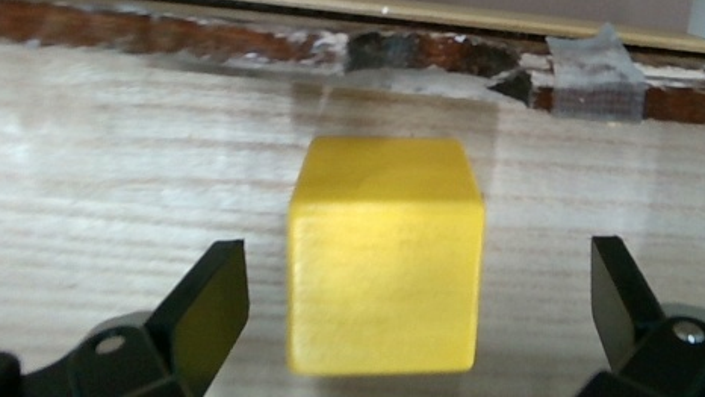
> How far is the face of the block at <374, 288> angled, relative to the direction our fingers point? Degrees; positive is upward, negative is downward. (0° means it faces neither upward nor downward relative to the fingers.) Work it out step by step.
Normal (right, down, forward): [-0.06, 0.43, -0.90]
Fingers: [0.16, -0.37, 0.91]
Result: -3
